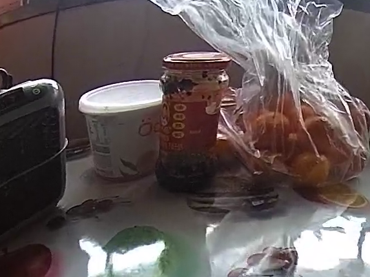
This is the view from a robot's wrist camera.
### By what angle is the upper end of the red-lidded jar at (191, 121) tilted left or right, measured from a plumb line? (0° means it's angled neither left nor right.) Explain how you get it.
Ends: upper (200, 51); lower (187, 191)
Axis, lower to upper (right, down, forward): x=0.01, y=-0.94, z=-0.34
Up: x=0.00, y=-0.93, z=-0.36
Result: Right by 1 deg.

